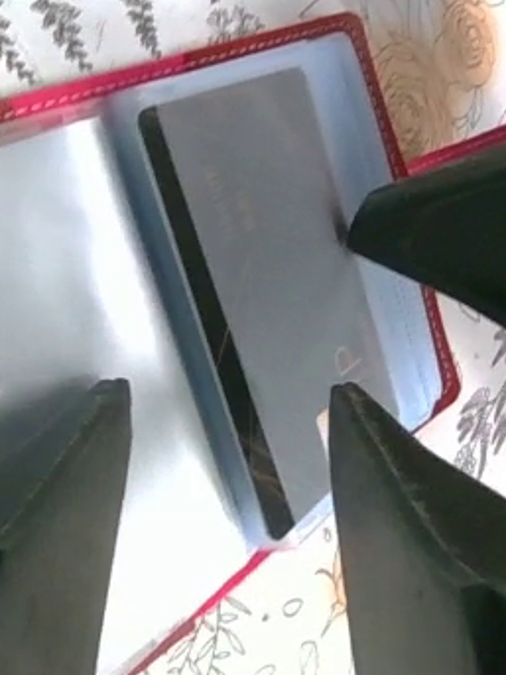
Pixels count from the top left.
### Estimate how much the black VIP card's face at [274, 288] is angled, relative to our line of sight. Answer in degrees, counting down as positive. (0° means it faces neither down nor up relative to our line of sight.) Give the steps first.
Normal (right, down, forward): (0.74, 0.01, -0.68)
Result: -3

